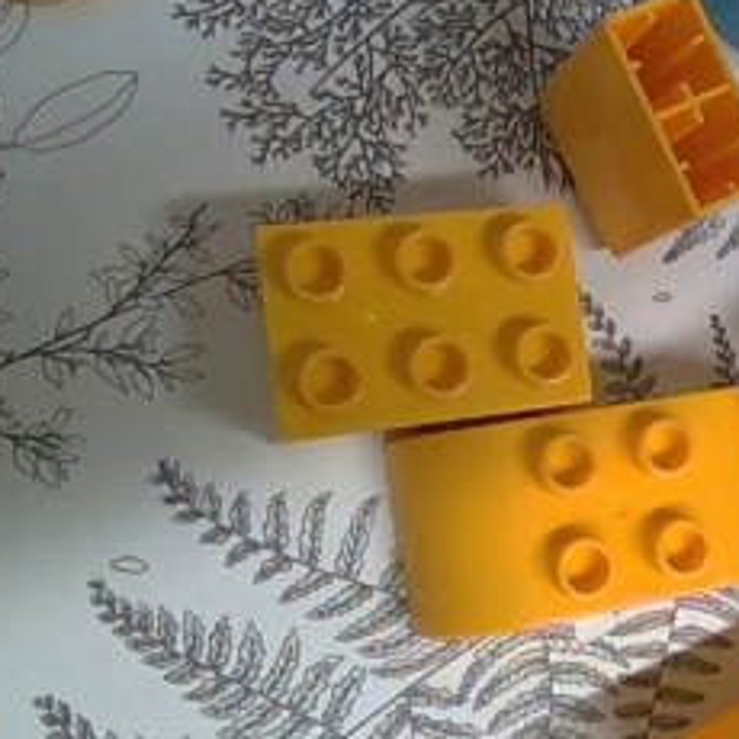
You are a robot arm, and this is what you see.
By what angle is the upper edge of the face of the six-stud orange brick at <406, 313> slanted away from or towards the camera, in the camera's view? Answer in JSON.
{"direction": "away", "degrees": 8}
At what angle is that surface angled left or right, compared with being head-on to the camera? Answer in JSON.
{"direction": "right", "degrees": 9}
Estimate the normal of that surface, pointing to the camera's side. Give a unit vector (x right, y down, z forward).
x=0.13, y=-0.09, z=-0.99
